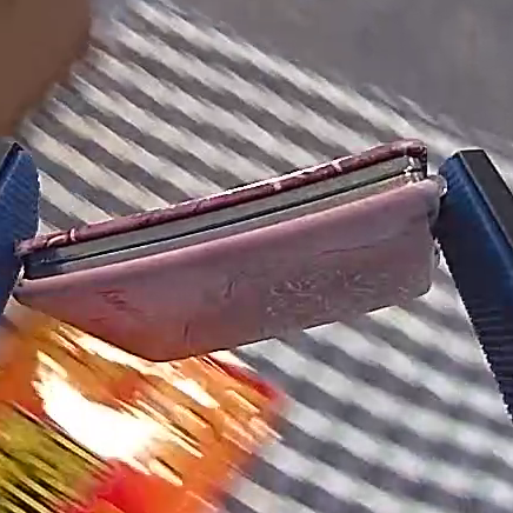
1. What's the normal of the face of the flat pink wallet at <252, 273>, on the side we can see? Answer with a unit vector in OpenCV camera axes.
x=0.20, y=0.83, z=-0.53
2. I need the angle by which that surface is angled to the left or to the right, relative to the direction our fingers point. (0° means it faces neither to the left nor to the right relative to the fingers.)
11° right
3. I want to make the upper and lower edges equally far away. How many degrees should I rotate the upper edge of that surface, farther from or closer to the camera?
Turn it 59° farther from the camera
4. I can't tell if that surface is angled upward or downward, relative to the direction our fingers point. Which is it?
Down
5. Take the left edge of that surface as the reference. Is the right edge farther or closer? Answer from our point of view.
Farther
